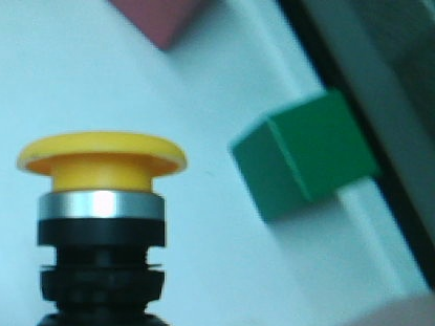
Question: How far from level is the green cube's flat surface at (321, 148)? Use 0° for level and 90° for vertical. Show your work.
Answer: Normal (right, down, forward): x=0.38, y=-0.28, z=-0.88
Up: x=0.39, y=-0.30, z=-0.87
Result: 1°

